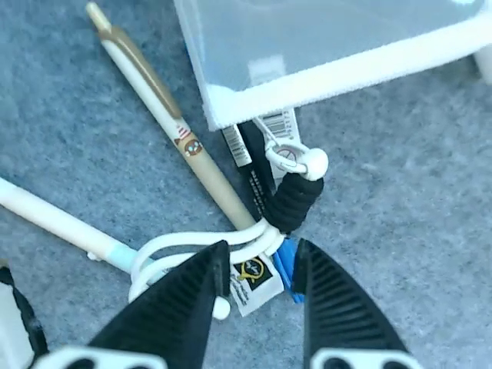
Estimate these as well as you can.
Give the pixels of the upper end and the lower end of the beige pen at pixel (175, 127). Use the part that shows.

(88, 3) and (247, 228)

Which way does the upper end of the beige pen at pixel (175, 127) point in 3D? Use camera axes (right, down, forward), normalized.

[-0.55, -0.81, -0.21]

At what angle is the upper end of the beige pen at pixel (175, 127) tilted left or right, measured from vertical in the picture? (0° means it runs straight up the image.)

Left by 35°

